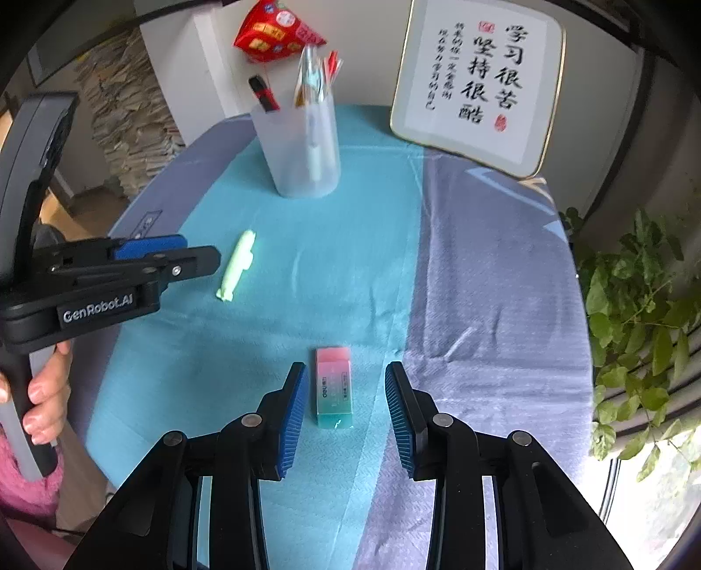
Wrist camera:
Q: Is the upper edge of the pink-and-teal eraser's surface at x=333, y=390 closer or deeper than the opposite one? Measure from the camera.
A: Deeper.
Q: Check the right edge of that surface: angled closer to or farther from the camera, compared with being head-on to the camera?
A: Closer.
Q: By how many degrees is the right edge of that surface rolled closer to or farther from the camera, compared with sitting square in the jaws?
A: Closer by 6°.
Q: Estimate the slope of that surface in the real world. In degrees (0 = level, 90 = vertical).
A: 2°.
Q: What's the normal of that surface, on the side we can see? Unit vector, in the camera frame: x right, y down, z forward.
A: (-0.10, -0.58, -0.81)
